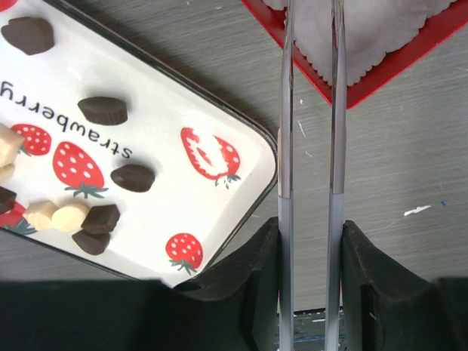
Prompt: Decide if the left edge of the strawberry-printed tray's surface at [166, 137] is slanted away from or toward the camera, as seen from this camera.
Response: away

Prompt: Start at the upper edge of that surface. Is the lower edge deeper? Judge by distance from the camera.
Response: yes

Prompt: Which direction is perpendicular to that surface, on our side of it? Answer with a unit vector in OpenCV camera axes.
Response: [-0.21, 0.56, -0.80]

